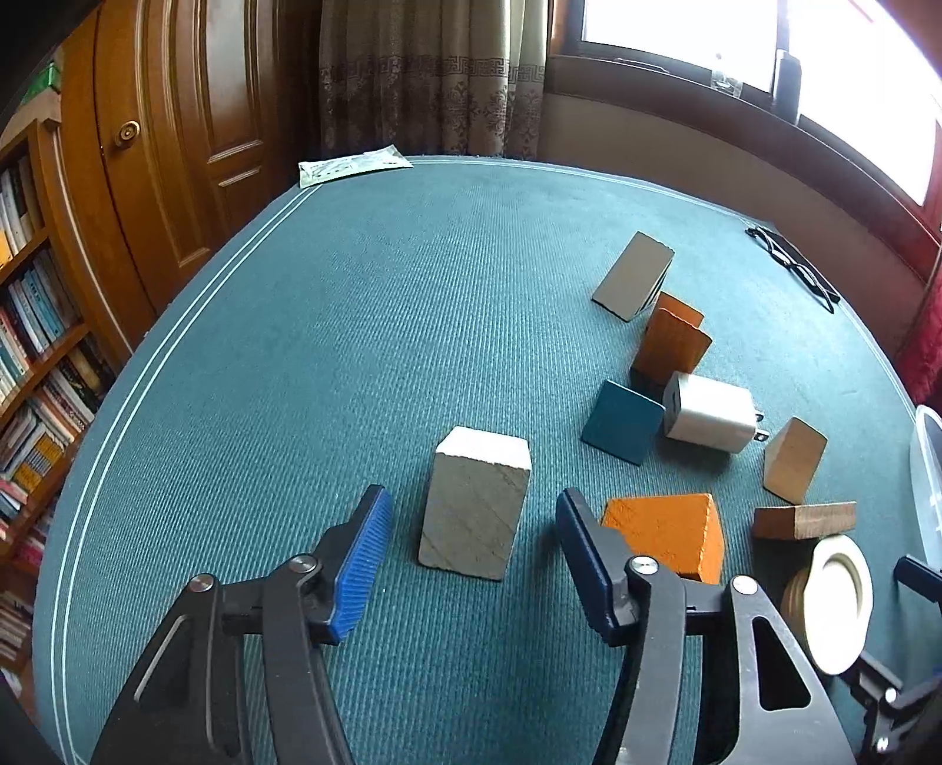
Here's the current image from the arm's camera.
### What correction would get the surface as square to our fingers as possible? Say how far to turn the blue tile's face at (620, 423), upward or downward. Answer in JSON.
{"turn": "down", "degrees": 12}

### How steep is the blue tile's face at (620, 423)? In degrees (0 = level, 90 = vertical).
46 degrees

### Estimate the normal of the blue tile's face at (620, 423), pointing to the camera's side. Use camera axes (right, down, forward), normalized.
[-0.30, 0.02, -0.95]

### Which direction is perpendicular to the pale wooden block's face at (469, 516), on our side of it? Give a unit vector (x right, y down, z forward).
[-0.10, 0.04, -0.99]

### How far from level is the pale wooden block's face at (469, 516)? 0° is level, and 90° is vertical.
44 degrees

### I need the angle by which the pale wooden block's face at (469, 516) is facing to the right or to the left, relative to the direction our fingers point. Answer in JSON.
{"direction": "left", "degrees": 7}

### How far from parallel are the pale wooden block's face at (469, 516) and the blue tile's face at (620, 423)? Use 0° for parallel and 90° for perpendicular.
12 degrees

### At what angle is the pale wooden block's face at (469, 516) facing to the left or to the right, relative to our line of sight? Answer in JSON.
{"direction": "left", "degrees": 7}

